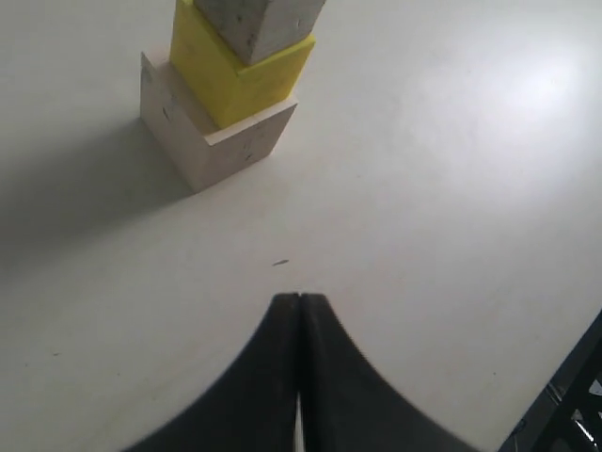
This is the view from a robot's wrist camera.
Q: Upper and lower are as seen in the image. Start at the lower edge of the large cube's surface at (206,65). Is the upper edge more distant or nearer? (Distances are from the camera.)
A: Nearer
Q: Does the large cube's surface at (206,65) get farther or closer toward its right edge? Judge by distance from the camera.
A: Closer
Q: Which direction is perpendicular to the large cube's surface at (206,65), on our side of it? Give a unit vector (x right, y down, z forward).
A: x=-0.71, y=0.52, z=-0.47
